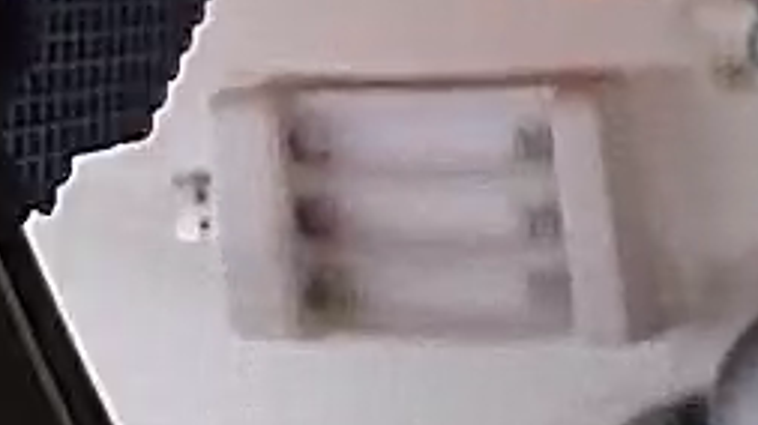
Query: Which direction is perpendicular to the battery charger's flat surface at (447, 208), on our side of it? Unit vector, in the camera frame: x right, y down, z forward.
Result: x=-0.45, y=0.06, z=-0.89
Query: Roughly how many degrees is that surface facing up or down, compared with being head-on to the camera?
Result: 4 degrees down
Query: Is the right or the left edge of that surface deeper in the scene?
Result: The left edge
